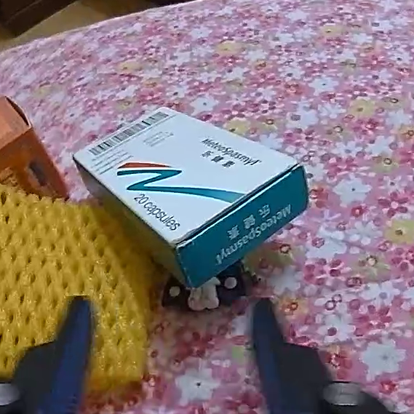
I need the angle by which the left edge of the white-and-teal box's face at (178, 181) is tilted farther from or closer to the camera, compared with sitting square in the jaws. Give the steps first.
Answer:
Normal (right, down, forward): (-0.25, -0.72, -0.64)
Line between the fingertips: (1.00, 0.00, 0.07)
Result: 17° farther
